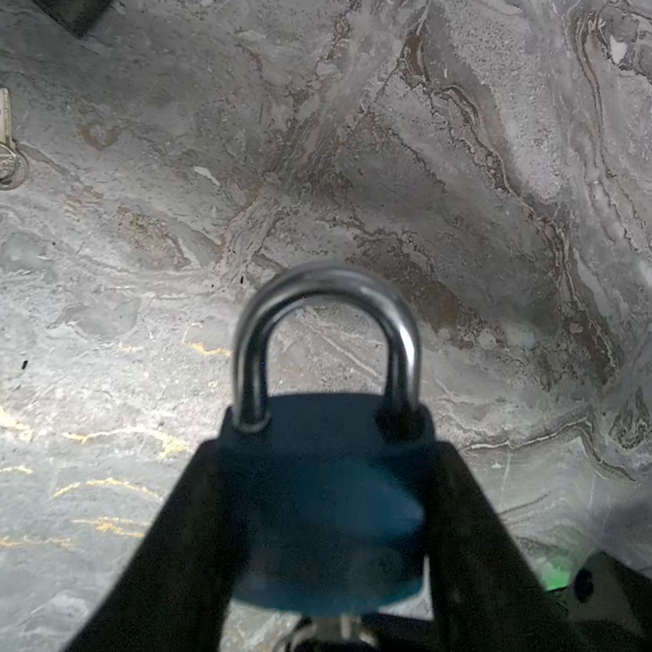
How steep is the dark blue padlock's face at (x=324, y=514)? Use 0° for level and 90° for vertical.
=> 26 degrees.
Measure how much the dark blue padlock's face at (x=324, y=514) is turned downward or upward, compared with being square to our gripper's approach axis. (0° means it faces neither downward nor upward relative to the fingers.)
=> Up by 24 degrees.
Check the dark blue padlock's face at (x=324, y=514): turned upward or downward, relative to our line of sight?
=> Down.
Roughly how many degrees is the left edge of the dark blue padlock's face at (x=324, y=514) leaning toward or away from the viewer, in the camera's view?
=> Toward by 1 degree.
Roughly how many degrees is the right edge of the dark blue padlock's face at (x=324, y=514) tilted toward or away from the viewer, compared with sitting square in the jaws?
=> 0 degrees.
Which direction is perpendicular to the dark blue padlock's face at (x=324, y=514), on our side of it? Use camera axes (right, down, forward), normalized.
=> x=0.01, y=0.29, z=-0.96
